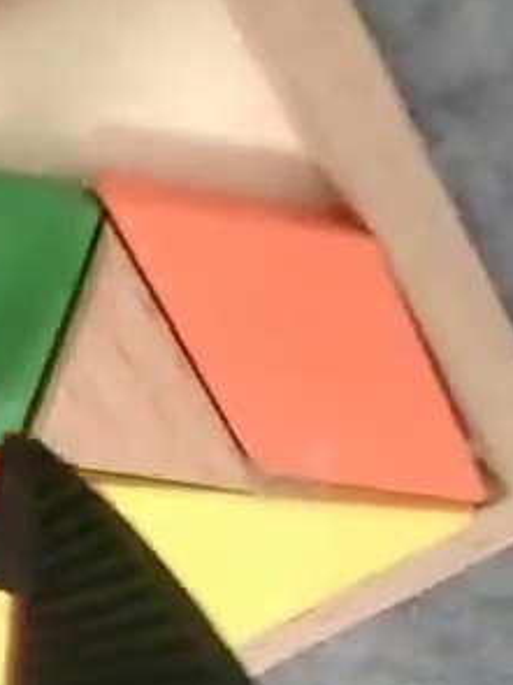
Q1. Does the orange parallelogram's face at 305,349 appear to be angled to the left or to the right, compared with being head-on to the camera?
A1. right

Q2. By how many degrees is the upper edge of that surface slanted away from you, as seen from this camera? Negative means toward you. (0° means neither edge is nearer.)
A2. -36

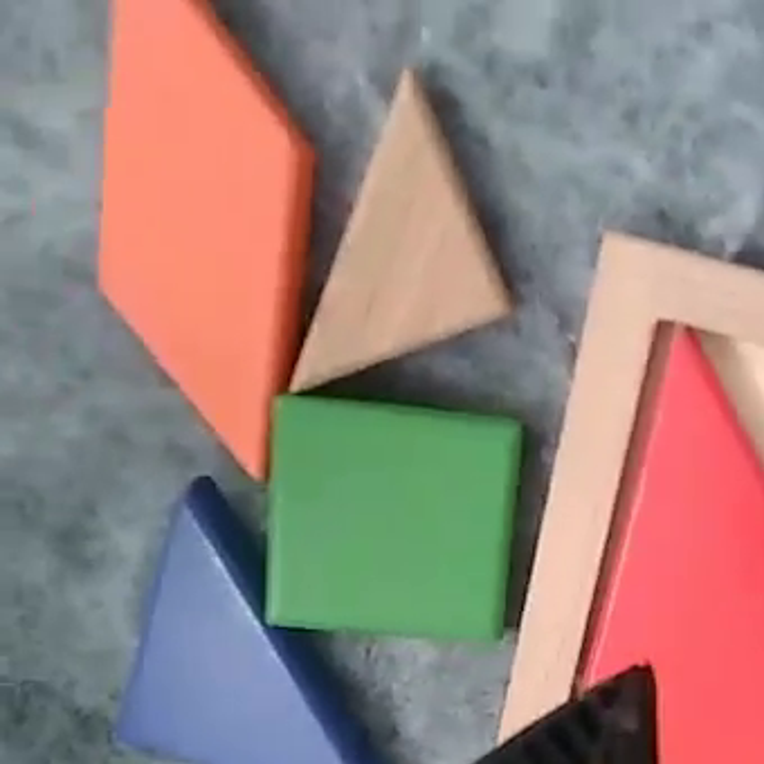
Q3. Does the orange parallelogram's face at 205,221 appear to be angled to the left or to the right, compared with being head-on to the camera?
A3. left

